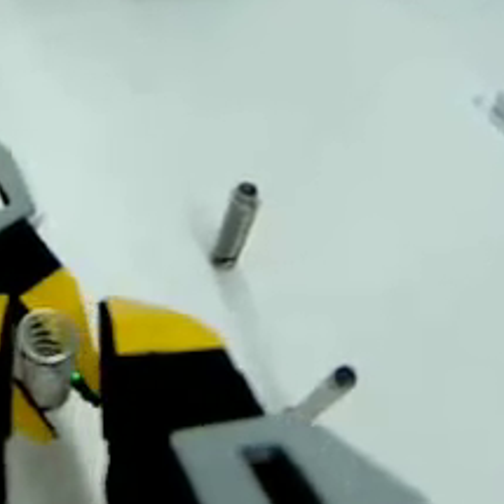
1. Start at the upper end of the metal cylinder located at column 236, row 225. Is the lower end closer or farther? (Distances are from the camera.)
farther
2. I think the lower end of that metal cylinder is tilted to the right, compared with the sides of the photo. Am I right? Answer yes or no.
no
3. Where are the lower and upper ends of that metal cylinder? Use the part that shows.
column 220, row 266 and column 251, row 183
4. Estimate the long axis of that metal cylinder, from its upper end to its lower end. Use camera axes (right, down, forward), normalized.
[-0.25, 0.59, 0.76]
